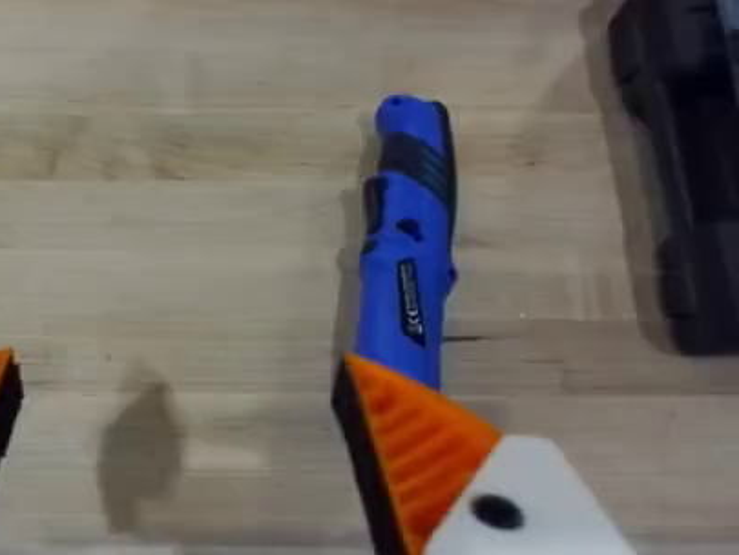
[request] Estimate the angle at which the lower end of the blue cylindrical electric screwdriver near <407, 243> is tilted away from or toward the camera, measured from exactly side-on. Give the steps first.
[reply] Ends: lower <393, 384>; upper <421, 94>
Axis, upper to lower (right, down, forward): [-0.09, 0.93, -0.35]
Result: 24° toward
